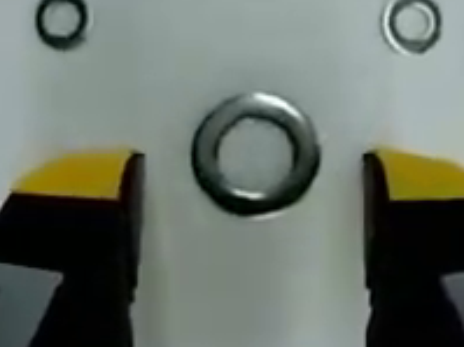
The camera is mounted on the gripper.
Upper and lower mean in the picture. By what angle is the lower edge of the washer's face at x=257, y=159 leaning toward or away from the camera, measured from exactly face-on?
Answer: Away from the camera by 4°.
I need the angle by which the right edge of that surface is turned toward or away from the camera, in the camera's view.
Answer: 0°.
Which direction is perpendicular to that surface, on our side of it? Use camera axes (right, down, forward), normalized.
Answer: [-0.05, 0.10, -0.99]
